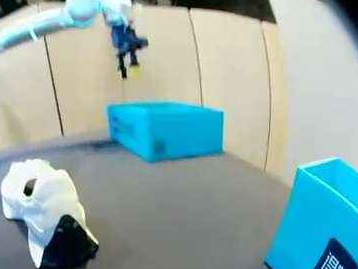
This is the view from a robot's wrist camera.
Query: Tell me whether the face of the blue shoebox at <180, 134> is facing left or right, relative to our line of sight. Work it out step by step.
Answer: Normal (right, down, forward): x=0.57, y=0.20, z=-0.80
Result: right
